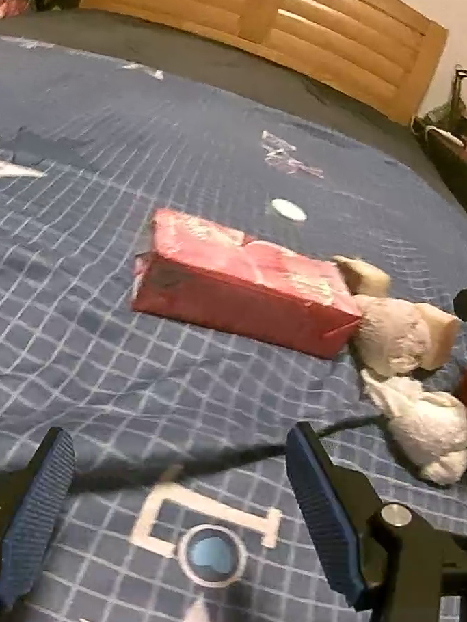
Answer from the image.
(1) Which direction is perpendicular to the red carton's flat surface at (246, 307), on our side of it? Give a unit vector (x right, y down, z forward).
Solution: [0.19, 0.46, -0.87]
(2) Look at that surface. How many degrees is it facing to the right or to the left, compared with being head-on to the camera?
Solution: 14 deg right.
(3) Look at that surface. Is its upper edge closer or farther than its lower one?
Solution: Closer.
